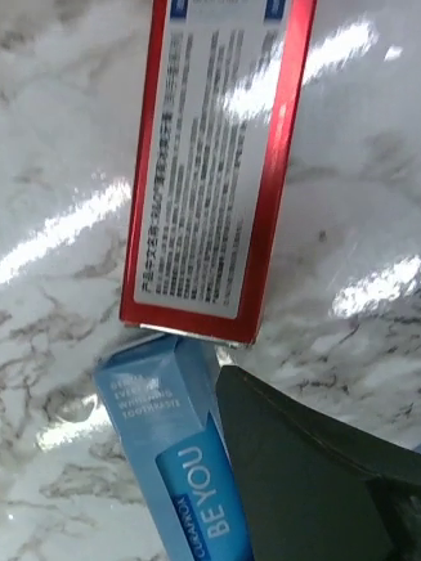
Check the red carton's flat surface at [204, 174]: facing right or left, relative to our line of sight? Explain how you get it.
Normal (right, down, forward): x=-0.13, y=0.19, z=-0.97
Result: left

